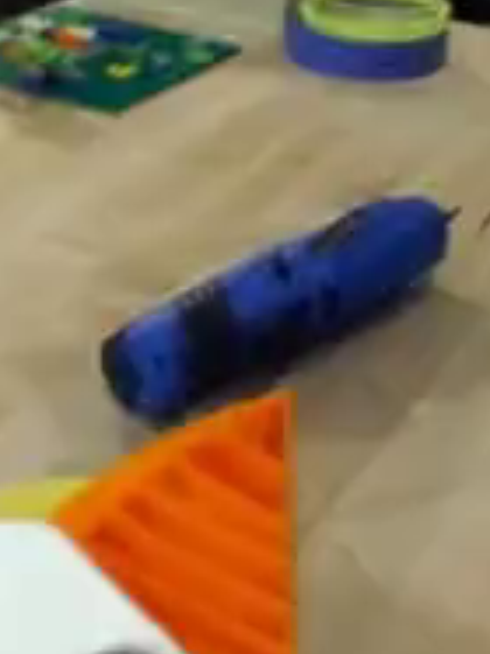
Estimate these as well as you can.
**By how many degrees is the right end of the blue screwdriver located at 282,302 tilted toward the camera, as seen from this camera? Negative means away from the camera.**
-39

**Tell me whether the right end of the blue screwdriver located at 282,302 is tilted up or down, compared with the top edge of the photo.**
up

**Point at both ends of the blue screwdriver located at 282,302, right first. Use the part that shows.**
454,213 and 112,391

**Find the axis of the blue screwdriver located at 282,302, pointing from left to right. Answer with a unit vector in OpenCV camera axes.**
x=0.72, y=-0.38, z=0.58

